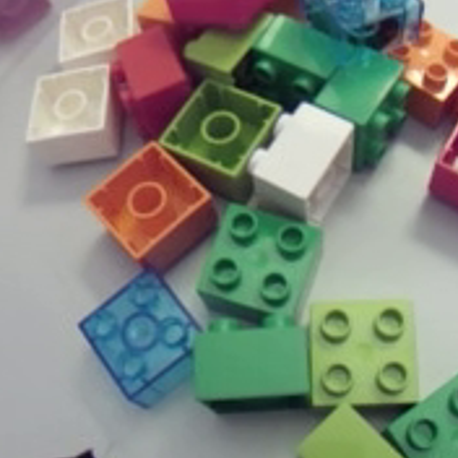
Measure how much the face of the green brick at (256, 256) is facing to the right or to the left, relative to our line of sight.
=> To the left by 5°
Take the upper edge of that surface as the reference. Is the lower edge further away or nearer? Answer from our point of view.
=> Nearer
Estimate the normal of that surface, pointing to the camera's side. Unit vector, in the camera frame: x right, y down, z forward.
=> x=-0.13, y=-0.40, z=-0.91
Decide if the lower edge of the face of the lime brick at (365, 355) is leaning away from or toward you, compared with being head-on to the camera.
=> Toward me
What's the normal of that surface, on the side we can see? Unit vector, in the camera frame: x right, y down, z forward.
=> x=-0.12, y=-0.42, z=-0.90
